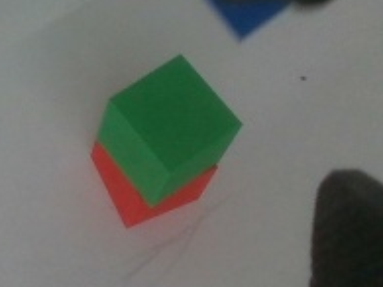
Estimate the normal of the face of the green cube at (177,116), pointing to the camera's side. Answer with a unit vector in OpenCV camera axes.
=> [0.11, -0.32, -0.94]
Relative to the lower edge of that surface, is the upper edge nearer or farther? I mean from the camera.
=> Farther.
